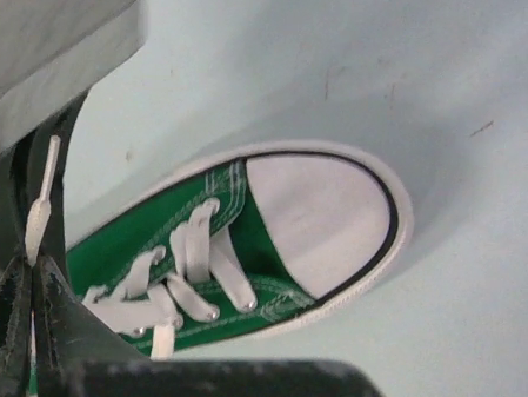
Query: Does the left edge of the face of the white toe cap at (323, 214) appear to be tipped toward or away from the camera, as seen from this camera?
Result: Toward
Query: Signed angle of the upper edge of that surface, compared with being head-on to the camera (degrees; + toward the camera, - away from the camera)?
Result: -2
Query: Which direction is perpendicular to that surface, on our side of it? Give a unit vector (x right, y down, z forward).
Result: (0.09, -0.06, -0.99)
